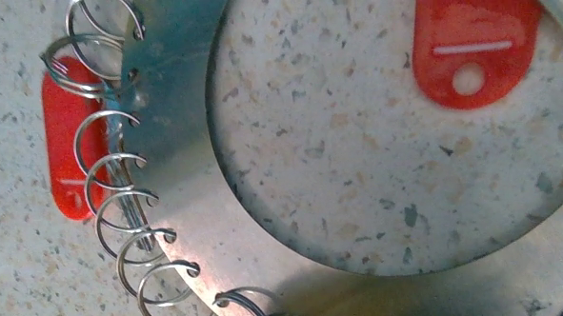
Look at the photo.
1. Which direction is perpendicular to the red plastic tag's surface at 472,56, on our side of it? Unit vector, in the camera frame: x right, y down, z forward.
[-0.31, 0.00, -0.95]
